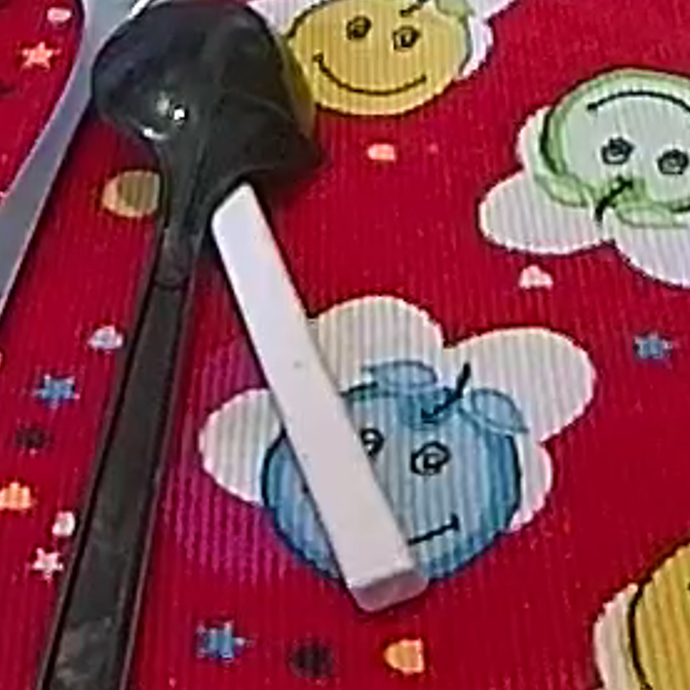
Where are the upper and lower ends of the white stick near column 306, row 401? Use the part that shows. column 225, row 191 and column 393, row 606
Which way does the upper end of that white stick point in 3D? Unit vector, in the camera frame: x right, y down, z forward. (-0.29, -0.71, 0.64)
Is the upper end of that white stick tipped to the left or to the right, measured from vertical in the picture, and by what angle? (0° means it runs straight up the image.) 22° left.
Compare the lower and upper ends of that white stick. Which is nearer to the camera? Lower.
